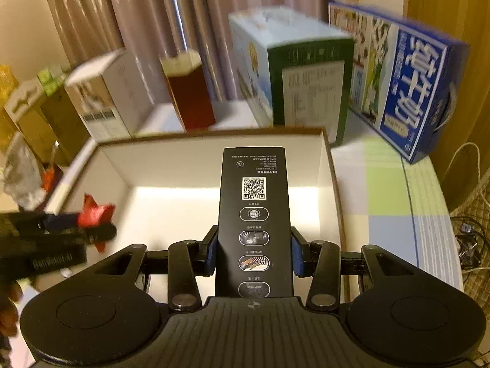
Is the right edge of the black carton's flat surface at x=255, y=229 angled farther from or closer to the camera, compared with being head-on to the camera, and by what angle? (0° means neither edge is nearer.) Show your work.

Normal (right, down, forward): x=-0.10, y=-0.52, z=-0.85
Result: 4 degrees closer to the camera

